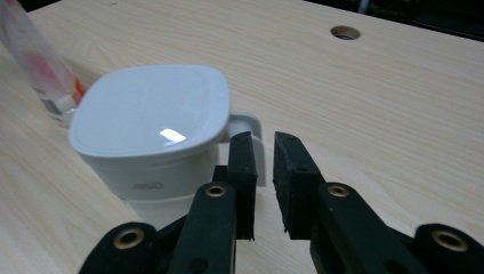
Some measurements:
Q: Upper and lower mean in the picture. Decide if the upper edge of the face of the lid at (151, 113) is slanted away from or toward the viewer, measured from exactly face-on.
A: Away
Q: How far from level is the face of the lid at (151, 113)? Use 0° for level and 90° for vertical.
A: 1°
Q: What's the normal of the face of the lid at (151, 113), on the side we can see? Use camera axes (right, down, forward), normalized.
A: [-0.01, -0.63, -0.78]
